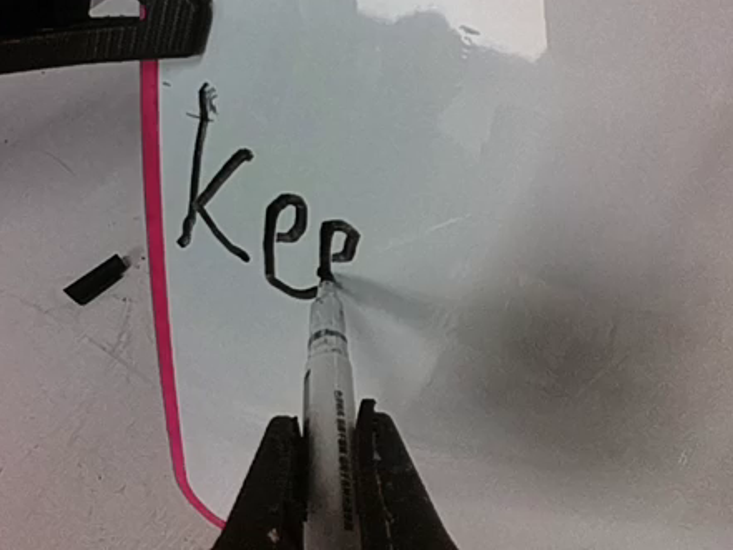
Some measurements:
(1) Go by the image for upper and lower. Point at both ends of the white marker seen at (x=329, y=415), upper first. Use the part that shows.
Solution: (x=326, y=281) and (x=332, y=549)
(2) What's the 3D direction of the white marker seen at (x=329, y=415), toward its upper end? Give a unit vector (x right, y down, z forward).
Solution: [-0.07, -0.46, 0.88]
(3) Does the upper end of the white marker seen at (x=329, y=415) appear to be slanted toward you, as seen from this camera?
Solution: no
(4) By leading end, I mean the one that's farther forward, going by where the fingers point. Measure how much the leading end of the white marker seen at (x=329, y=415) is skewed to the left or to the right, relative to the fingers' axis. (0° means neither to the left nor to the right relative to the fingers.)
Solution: 0°
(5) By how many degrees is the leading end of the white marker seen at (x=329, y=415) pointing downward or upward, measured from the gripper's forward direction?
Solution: down by 11°
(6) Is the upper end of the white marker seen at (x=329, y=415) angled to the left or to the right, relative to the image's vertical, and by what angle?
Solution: left by 1°
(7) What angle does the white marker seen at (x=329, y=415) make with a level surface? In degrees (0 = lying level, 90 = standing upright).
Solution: 30°
